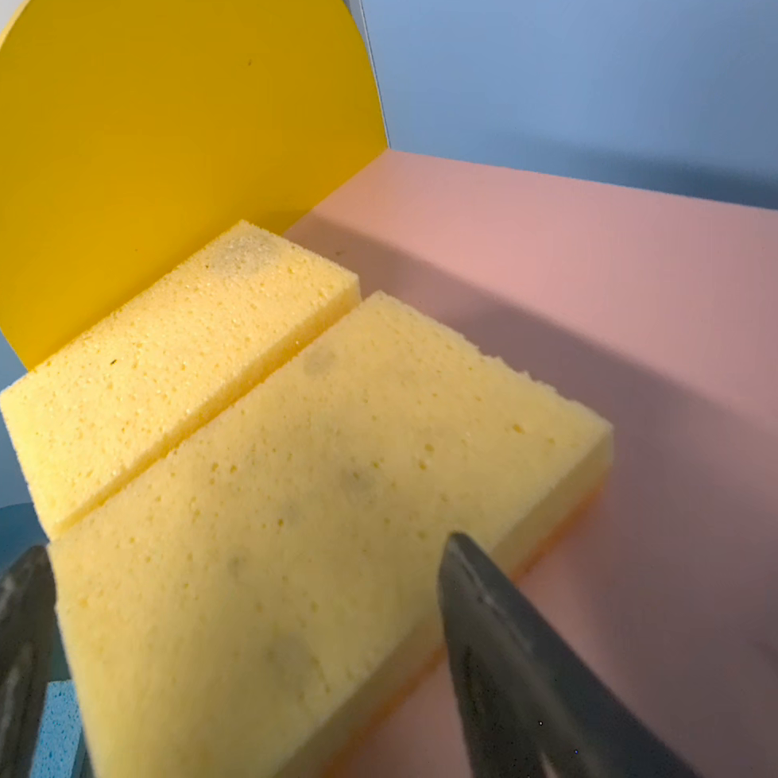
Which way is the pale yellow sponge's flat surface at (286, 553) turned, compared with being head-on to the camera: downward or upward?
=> up
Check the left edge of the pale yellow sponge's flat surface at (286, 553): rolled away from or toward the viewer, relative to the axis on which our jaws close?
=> away
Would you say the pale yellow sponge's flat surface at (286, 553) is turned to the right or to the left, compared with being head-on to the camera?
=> left
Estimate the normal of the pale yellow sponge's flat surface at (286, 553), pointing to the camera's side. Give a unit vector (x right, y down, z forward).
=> [-0.15, -0.64, -0.75]
